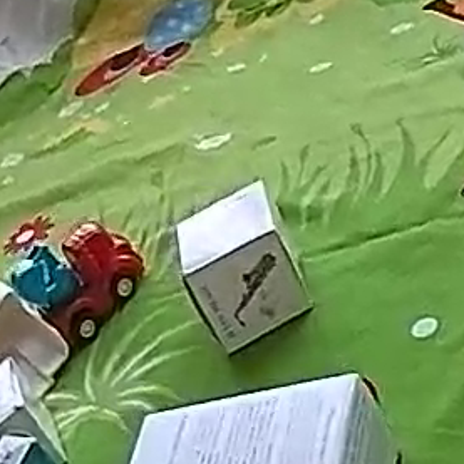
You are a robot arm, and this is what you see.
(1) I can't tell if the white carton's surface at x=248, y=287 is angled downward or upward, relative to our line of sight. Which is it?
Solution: downward
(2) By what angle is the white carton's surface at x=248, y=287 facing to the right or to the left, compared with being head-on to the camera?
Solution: 8 deg to the right
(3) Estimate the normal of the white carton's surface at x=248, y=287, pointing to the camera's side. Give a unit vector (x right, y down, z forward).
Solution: x=0.10, y=0.45, z=-0.89
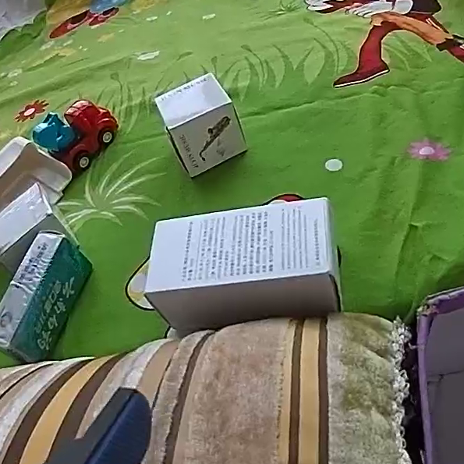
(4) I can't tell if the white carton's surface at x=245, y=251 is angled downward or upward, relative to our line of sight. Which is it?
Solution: upward
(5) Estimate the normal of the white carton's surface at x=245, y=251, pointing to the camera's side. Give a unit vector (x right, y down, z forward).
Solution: x=-0.29, y=-0.59, z=-0.75
